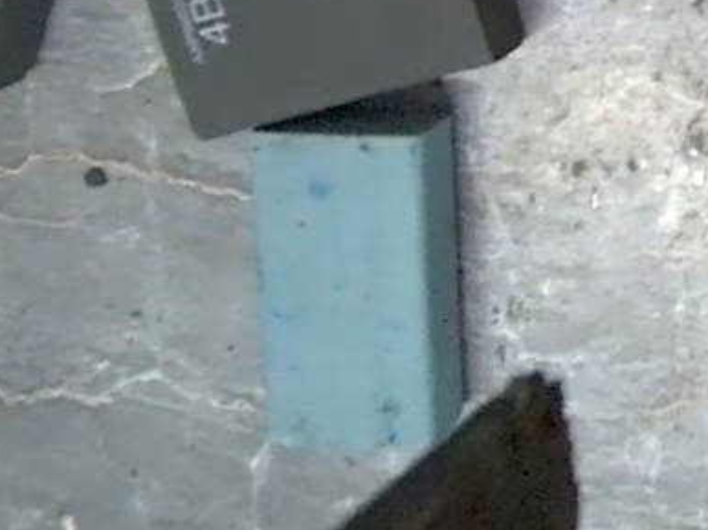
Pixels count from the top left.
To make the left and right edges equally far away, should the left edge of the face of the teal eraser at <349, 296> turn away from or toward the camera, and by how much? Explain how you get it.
Normal (right, down, forward): (-0.50, 0.41, -0.76)
Result: Turn it toward the camera by 34°.
